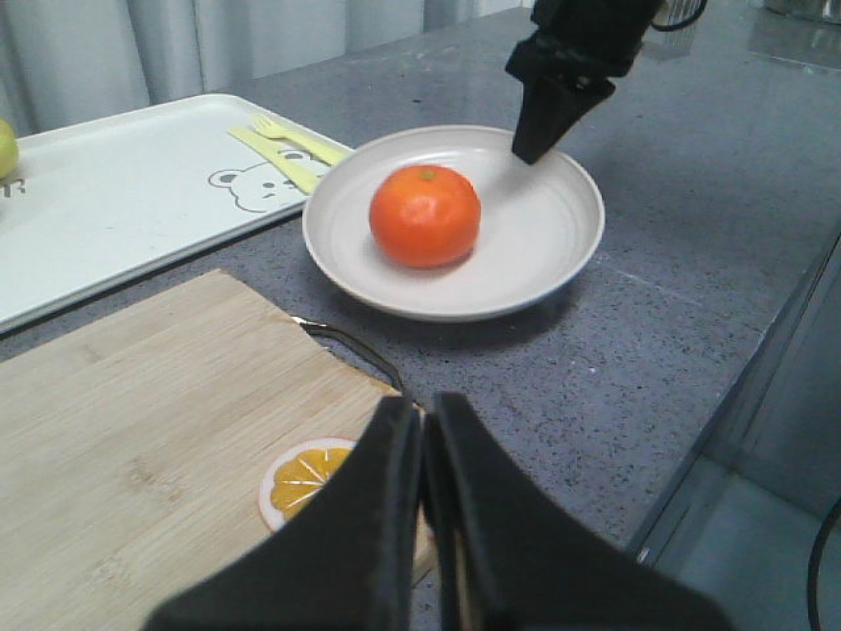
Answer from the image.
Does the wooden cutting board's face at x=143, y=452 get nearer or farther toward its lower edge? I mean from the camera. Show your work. Normal (right, down, forward): [0.03, -0.78, -0.62]
Result: Nearer.
